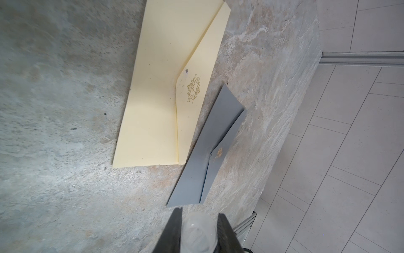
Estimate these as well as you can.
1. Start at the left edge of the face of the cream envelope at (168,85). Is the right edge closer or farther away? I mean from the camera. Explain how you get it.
Normal (right, down, forward): [0.67, 0.31, -0.68]
Result: Farther away
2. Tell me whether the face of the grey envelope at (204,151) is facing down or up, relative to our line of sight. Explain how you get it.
Normal (right, down, forward): [0.67, 0.32, -0.67]
Result: Down
